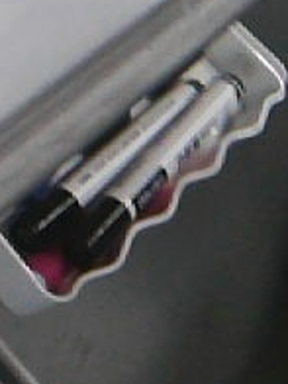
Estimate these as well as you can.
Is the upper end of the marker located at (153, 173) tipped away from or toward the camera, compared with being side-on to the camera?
away
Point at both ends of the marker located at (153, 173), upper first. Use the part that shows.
(238, 80) and (71, 261)
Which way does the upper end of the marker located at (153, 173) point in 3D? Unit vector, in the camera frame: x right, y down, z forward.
[0.45, -0.54, 0.71]
